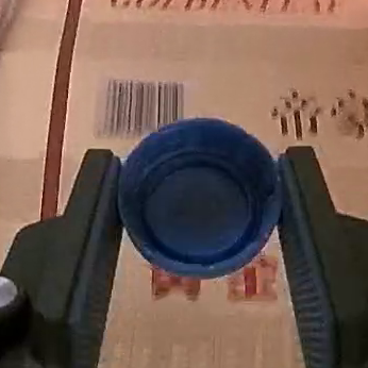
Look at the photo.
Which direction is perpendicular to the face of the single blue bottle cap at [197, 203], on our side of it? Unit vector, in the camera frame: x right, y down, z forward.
(-0.05, 0.05, -1.00)

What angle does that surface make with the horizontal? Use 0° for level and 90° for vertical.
30°

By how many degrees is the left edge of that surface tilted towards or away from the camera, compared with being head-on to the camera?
2° away

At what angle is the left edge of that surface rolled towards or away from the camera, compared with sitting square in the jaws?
2° away

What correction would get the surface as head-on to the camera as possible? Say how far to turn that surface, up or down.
turn it 4° up

